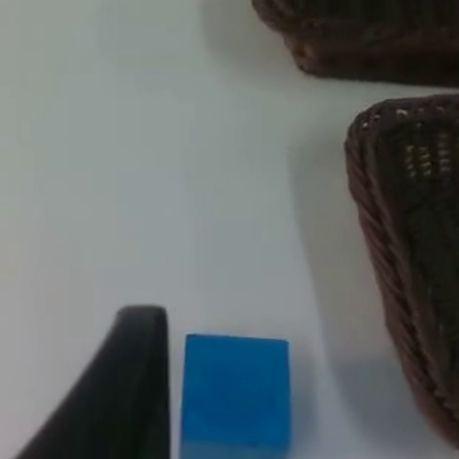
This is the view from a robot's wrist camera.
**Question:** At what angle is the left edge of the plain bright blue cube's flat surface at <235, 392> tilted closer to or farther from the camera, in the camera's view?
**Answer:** closer by 4 degrees

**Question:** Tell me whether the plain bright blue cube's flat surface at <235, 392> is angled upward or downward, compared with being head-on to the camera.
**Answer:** up

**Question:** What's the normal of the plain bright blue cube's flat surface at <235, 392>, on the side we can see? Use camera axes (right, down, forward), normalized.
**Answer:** [0.06, -0.49, -0.87]

